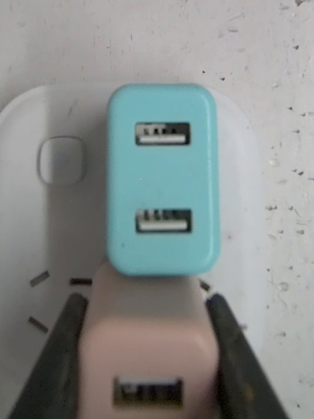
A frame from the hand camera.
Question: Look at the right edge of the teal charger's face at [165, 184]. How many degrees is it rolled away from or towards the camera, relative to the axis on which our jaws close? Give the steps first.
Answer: Normal (right, down, forward): (0.03, 0.16, -0.99)
Line between the fingertips: (1.00, -0.01, 0.04)
Result: towards the camera by 1°

